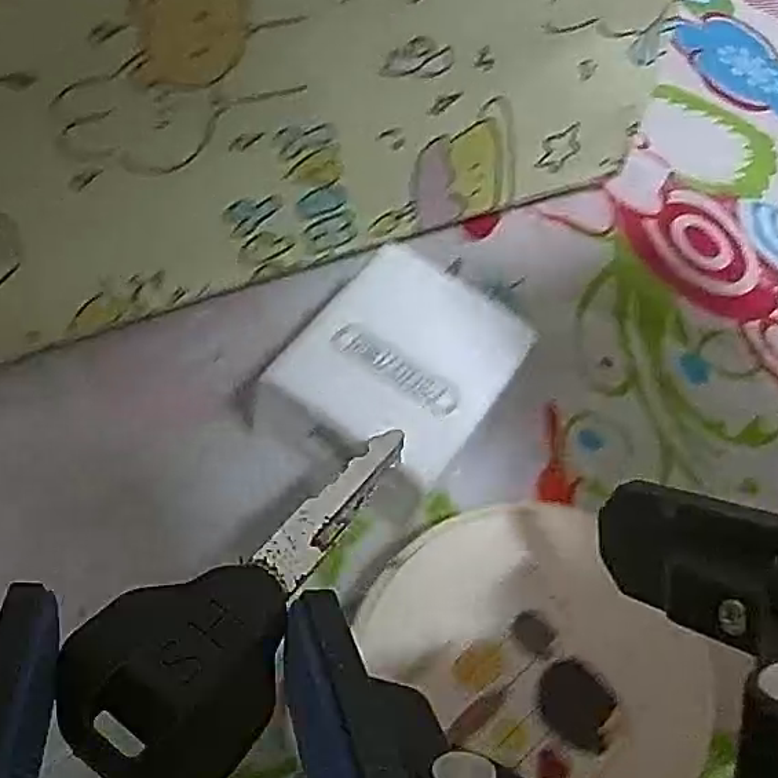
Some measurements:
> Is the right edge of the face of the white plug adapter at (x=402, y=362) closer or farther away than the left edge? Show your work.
Normal (right, down, forward): x=0.18, y=-0.54, z=-0.82
Result: farther away
